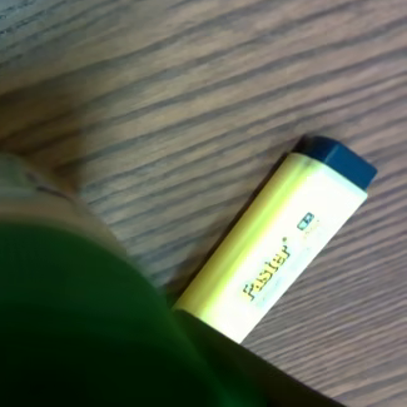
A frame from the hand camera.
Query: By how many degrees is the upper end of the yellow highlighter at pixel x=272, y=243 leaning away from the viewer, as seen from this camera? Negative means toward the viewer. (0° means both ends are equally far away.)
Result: 0
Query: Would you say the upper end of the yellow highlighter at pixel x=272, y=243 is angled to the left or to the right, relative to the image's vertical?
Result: to the right
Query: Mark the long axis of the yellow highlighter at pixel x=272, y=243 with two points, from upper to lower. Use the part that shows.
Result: x=348, y=146 and x=204, y=330
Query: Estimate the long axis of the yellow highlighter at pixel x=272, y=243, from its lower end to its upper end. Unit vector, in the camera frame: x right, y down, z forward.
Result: (0.55, -0.83, 0.00)
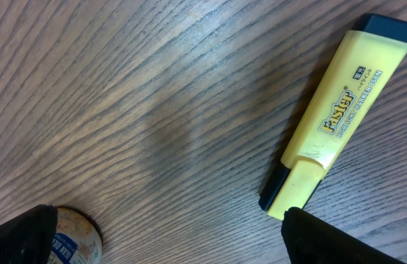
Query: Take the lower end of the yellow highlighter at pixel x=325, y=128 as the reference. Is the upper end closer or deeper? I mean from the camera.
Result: closer
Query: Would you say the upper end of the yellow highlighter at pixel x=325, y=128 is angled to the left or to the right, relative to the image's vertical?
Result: to the right
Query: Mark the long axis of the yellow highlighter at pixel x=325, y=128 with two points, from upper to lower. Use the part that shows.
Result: x=391, y=16 and x=273, y=217
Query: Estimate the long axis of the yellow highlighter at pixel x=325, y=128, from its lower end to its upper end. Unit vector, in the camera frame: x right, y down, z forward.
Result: (0.32, -0.88, -0.34)
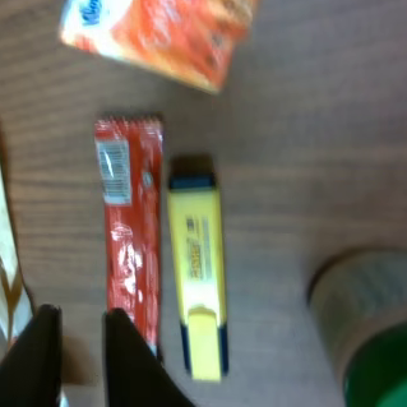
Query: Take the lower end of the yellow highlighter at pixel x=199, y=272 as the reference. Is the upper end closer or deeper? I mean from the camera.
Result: closer
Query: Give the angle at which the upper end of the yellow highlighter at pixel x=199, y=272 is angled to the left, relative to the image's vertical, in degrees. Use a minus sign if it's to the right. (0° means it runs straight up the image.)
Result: 5
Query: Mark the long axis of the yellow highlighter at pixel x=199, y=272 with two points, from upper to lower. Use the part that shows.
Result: x=191, y=175 and x=209, y=381
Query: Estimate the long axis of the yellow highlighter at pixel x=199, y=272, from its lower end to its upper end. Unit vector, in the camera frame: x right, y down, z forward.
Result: (-0.07, -0.95, -0.31)
